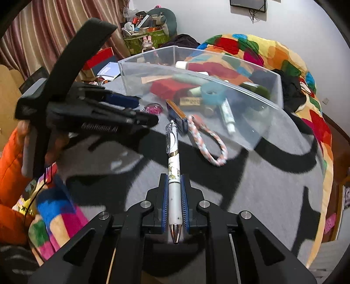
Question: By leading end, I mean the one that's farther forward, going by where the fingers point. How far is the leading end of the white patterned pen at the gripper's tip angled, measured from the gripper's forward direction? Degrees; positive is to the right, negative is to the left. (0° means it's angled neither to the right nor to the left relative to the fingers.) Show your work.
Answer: Ends: upper 171,120; lower 176,243
Axis, lower to upper (right, down, forward): (-0.04, -0.73, 0.68)
Fingers: (-0.02, -0.24, 0.97)
Result: -2

